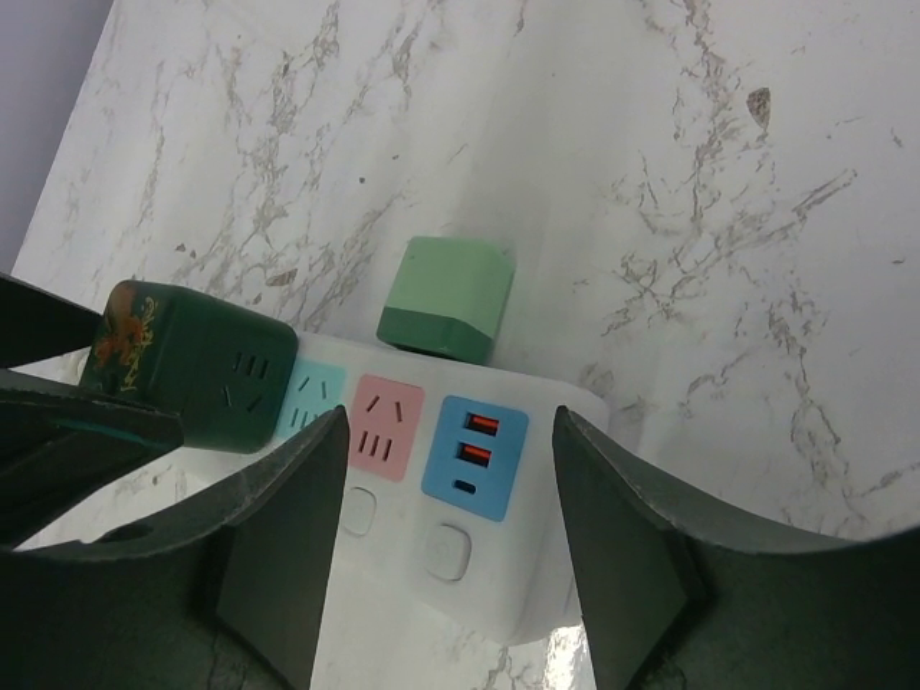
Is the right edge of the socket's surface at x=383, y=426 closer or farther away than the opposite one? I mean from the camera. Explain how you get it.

Normal (right, down, forward): [-0.56, -0.25, -0.79]
Result: Closer.

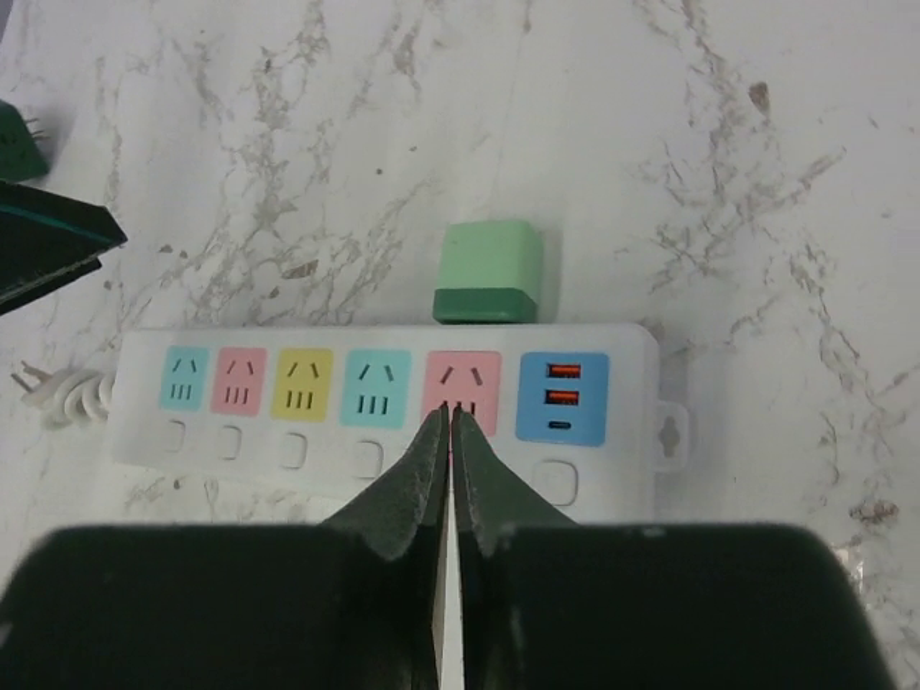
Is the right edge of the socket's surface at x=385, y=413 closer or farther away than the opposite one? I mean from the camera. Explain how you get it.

Normal (right, down, forward): [-0.43, -0.20, -0.88]
Result: Closer.

